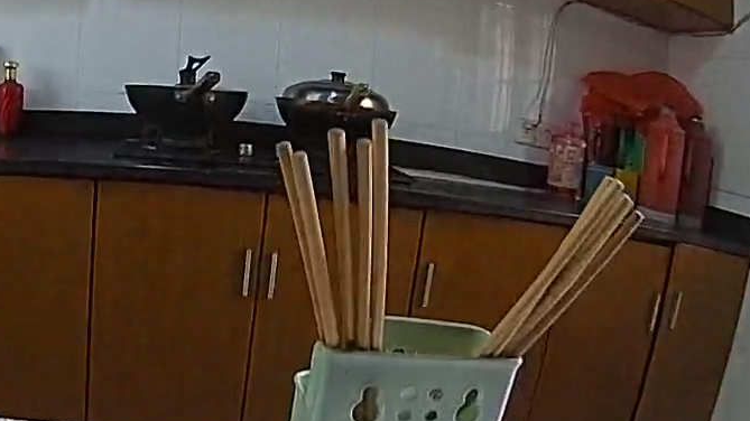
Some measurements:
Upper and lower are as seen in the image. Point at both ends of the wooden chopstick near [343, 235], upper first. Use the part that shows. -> [337, 127] and [347, 343]
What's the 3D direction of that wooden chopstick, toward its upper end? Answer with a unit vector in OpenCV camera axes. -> (0.00, -0.79, -0.62)
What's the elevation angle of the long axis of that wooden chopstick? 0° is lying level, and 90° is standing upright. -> 57 degrees
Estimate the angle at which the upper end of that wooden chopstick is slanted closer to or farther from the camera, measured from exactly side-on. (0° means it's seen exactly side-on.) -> 41 degrees closer
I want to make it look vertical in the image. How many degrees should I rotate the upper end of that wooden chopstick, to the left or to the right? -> turn it 3 degrees right
